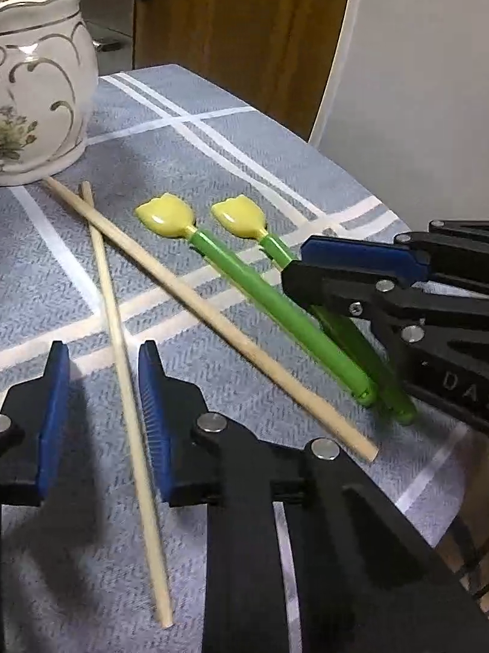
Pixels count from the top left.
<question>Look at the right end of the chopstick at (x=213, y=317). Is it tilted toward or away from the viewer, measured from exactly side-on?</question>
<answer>Toward the viewer.</answer>
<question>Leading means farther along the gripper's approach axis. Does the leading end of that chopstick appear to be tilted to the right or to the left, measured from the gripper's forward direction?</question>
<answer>To the left.</answer>
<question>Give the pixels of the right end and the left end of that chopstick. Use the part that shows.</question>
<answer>(x=373, y=460) and (x=44, y=178)</answer>
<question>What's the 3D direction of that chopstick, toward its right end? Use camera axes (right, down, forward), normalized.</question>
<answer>(0.76, 0.64, -0.09)</answer>
